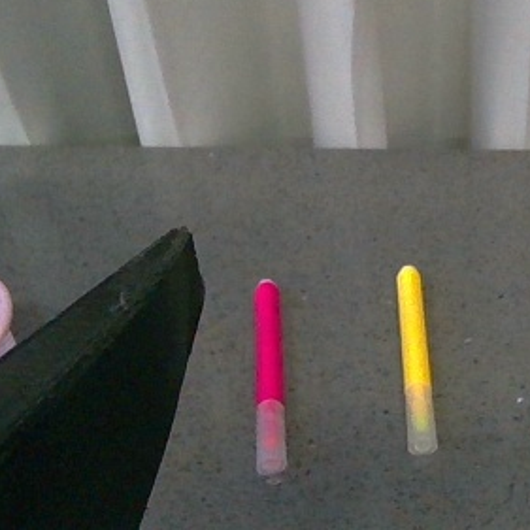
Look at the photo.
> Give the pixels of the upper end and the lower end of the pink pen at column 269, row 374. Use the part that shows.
column 266, row 279 and column 273, row 476
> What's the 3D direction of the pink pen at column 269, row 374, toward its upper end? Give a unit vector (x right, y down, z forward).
[-0.04, -0.71, 0.70]
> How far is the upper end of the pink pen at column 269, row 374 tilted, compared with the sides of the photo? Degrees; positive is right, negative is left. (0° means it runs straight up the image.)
-2
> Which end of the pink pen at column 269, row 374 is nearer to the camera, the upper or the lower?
the lower end
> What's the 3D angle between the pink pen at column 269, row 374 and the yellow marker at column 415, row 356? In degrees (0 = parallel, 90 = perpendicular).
7 degrees
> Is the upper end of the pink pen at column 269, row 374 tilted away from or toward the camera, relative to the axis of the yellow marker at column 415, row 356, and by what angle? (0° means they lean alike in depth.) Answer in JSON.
{"direction": "away", "degrees": 1}
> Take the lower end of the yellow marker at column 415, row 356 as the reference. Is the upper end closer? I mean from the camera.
no
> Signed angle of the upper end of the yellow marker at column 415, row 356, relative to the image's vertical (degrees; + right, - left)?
-5
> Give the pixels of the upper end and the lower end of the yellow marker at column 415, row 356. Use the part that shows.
column 407, row 266 and column 423, row 454
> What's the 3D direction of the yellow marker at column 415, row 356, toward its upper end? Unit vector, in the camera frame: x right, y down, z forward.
[0.08, -0.72, 0.69]
